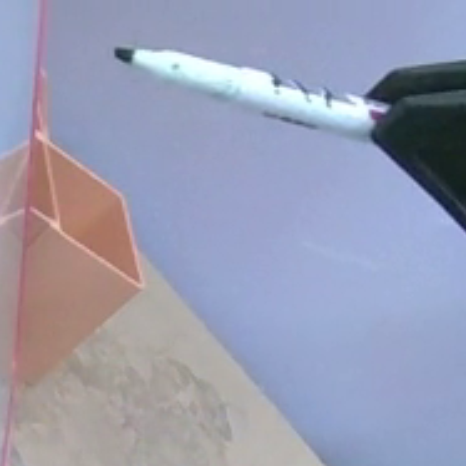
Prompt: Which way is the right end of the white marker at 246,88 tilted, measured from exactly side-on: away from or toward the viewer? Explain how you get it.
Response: Ends: right 380,126; left 115,51
Axis, left to right (right, down, forward): x=0.93, y=0.28, z=0.25
Result: away

